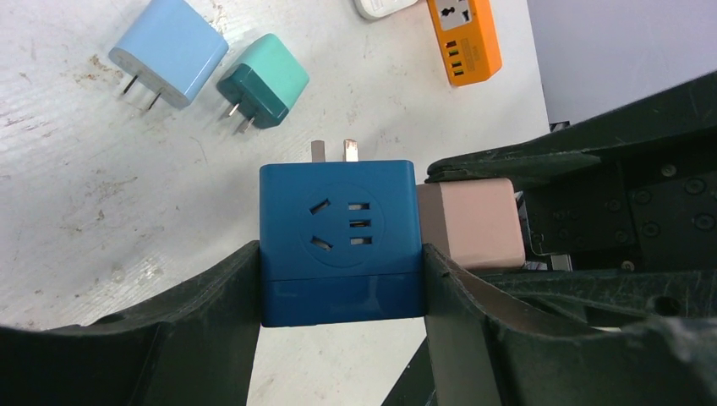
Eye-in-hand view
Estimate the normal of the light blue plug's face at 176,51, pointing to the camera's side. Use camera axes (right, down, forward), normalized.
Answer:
[0.69, 0.03, -0.73]
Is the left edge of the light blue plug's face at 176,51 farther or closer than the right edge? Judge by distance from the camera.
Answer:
closer
